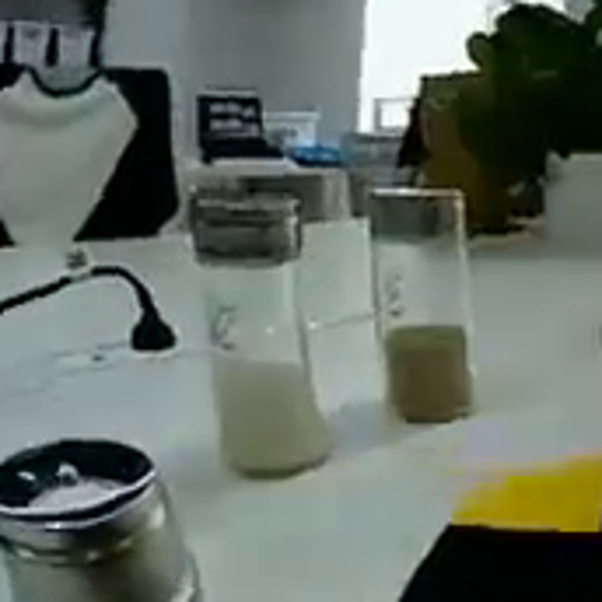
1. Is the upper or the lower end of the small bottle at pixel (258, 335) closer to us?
the upper end
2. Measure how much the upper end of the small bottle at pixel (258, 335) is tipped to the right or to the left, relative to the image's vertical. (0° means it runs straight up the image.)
to the left by 8 degrees
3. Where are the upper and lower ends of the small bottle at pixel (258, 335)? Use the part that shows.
(245, 194) and (285, 474)
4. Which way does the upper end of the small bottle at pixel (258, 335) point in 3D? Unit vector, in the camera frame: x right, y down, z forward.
[-0.08, -0.96, -0.26]
